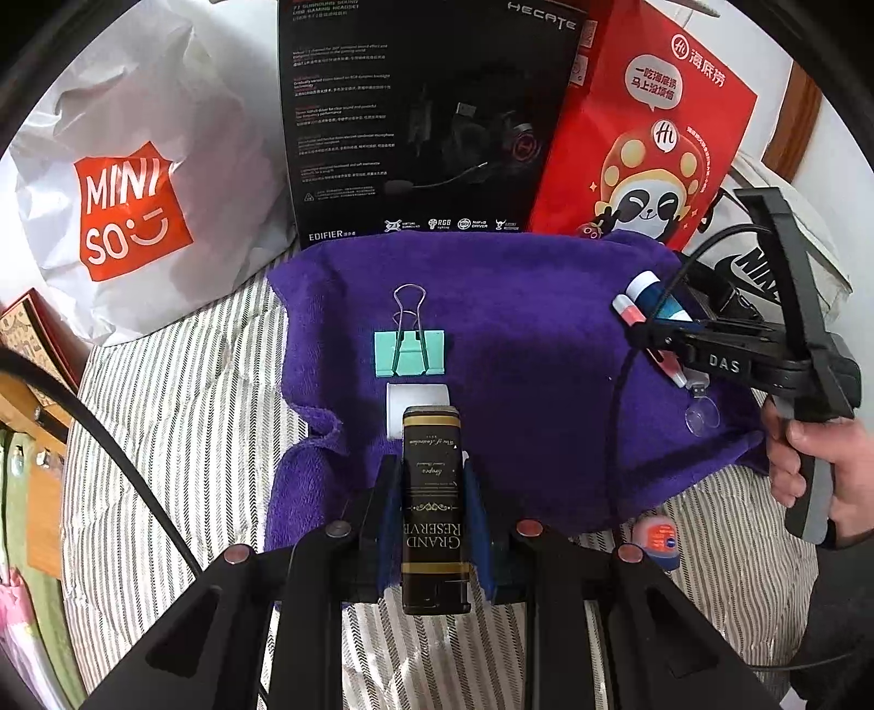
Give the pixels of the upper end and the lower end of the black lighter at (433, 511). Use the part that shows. (433, 404) and (434, 615)
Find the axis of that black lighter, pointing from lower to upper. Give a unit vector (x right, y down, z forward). [-0.01, -0.86, 0.52]
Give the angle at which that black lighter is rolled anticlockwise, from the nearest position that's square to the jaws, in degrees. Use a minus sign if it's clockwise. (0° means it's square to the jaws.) 0
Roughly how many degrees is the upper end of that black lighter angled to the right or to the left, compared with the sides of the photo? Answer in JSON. {"direction": "none", "degrees": 0}
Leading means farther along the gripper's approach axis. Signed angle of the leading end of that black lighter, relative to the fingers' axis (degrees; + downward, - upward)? -48
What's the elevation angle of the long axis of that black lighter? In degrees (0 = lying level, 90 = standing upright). 3 deg
